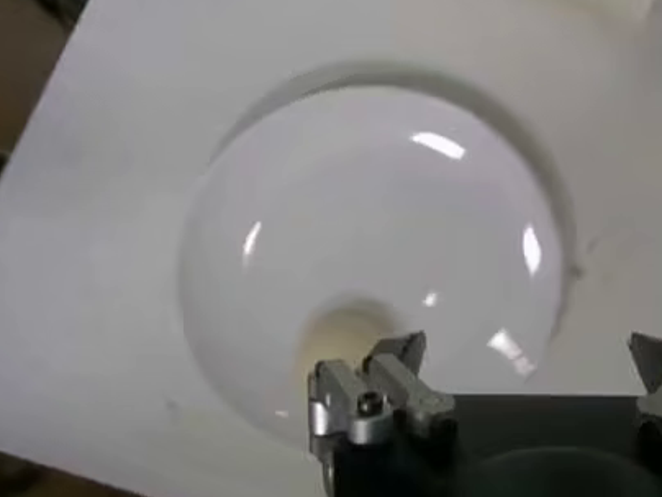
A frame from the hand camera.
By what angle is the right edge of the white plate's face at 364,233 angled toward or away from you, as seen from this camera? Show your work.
Normal (right, down, forward): x=-0.13, y=0.22, z=-0.97
Result: 4 degrees toward
